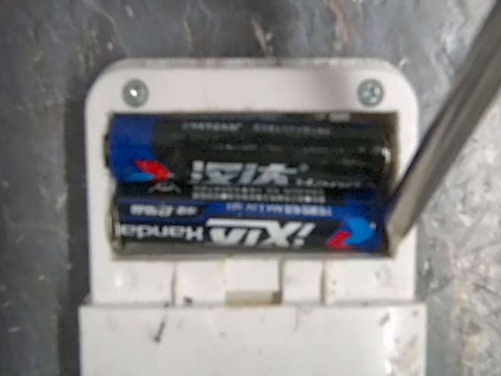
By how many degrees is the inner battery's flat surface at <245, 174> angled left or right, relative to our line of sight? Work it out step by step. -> Normal (right, down, forward): x=0.01, y=0.17, z=-0.99
Result: 0°
